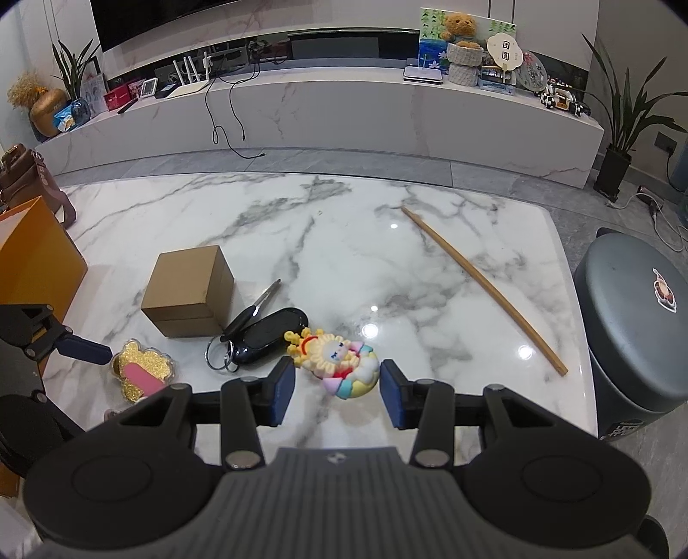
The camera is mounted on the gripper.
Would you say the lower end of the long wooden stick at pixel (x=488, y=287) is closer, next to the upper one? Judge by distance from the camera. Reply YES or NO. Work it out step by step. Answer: Ends: lower (x=566, y=373); upper (x=402, y=206)
Axis, upper to lower (right, down, forward): x=0.49, y=0.65, z=-0.58
Result: YES
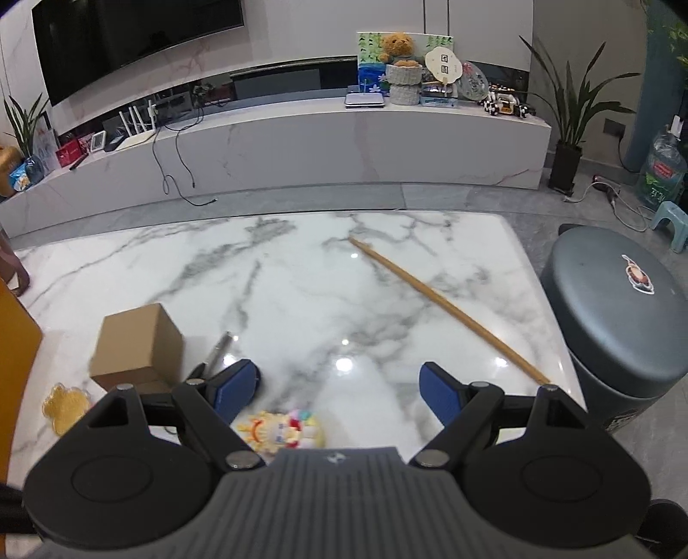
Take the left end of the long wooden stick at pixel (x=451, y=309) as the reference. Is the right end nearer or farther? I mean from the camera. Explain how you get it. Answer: Ends: right (x=549, y=385); left (x=349, y=237)
Axis, left to right (right, down, forward): x=0.63, y=0.51, z=-0.59
Result: Nearer
